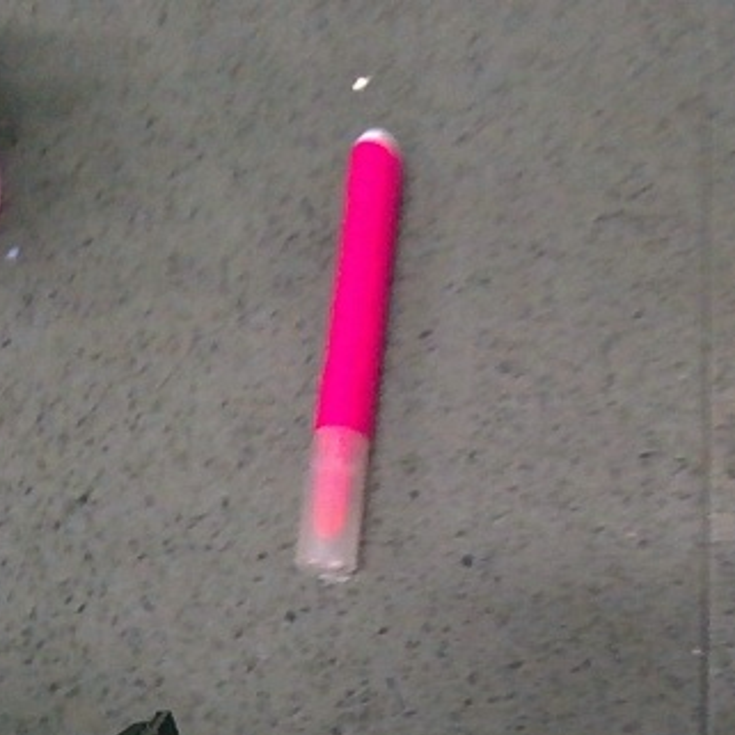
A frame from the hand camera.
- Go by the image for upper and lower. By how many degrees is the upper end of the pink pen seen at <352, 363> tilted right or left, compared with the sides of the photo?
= 8° right
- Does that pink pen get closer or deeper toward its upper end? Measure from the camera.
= Deeper
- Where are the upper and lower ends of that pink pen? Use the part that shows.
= <383, 131> and <324, 577>
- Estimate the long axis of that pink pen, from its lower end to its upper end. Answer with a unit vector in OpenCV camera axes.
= x=0.12, y=-0.86, z=0.50
